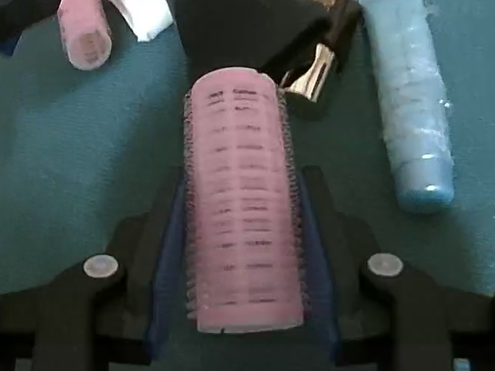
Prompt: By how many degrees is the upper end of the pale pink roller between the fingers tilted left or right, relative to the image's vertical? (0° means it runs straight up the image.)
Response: left by 5°

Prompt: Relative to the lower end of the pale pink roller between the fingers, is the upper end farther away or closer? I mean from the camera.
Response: farther away

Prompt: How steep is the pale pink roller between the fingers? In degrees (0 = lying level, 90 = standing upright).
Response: 7°

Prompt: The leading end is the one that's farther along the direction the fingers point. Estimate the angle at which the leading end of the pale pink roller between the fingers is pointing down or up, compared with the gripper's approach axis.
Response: up by 39°

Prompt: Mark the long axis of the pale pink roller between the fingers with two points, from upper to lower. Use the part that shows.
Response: x=229, y=67 and x=253, y=331

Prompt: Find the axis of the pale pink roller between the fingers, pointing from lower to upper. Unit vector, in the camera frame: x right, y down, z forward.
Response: x=-0.09, y=-0.94, z=0.34

